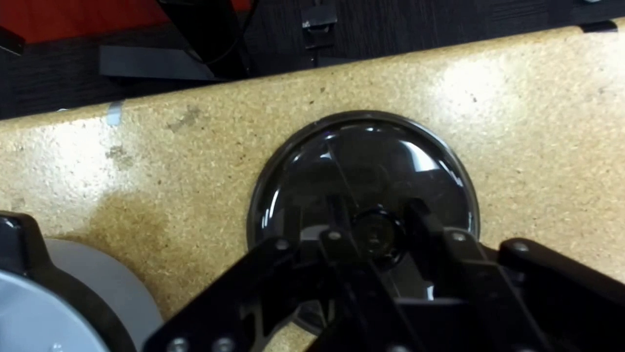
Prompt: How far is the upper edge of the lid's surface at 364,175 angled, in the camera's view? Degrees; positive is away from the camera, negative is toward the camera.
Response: -7

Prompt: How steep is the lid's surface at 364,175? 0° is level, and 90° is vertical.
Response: 4 degrees.

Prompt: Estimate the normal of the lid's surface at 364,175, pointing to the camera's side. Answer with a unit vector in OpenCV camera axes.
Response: x=0.04, y=0.12, z=-0.99

